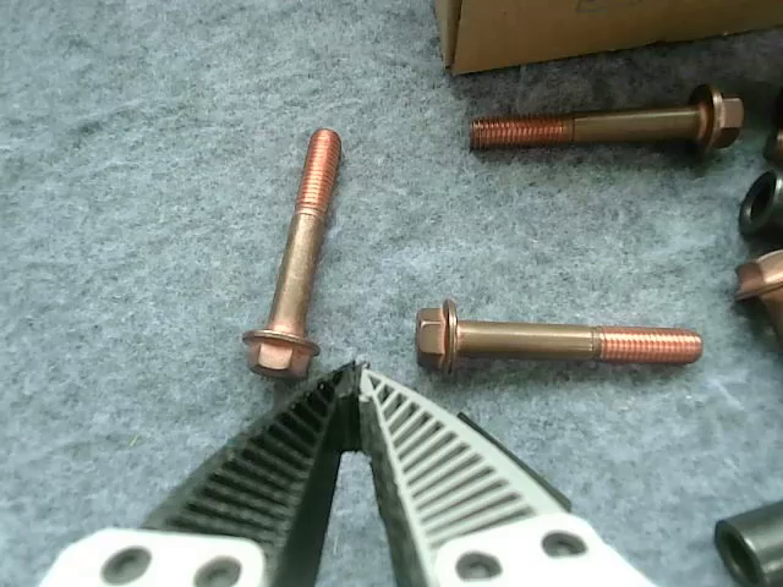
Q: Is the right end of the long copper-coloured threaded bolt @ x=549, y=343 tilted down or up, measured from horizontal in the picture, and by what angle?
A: down by 2°
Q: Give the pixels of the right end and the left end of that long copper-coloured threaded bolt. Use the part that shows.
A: x=701, y=348 and x=416, y=338
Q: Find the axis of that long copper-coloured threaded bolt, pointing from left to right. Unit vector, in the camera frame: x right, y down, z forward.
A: x=1.00, y=0.04, z=0.06
